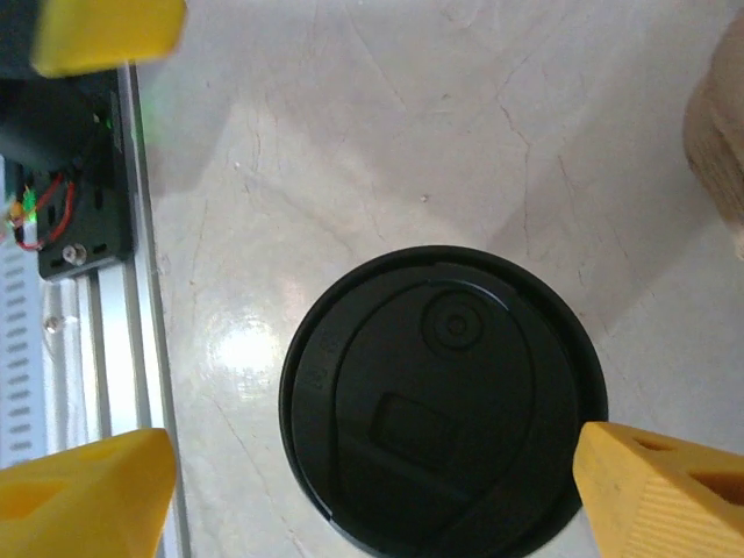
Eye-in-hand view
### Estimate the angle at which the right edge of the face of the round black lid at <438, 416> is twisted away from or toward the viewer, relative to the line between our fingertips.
toward by 9°

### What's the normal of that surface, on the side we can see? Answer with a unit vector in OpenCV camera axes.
(-0.15, -0.23, -0.96)

